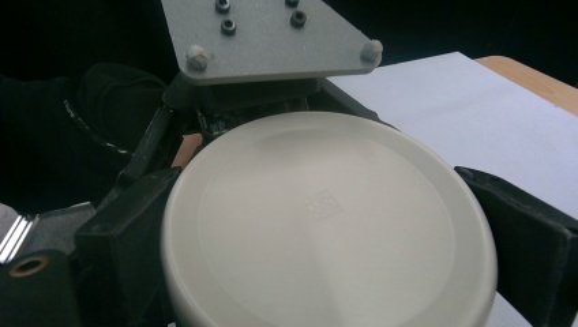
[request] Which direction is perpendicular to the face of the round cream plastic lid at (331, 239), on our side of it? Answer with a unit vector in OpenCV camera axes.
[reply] (0.03, -0.67, -0.74)
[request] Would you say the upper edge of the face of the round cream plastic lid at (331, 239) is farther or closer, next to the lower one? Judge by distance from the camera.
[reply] farther
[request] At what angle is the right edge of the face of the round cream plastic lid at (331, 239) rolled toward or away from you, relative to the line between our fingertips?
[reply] away by 1 degree
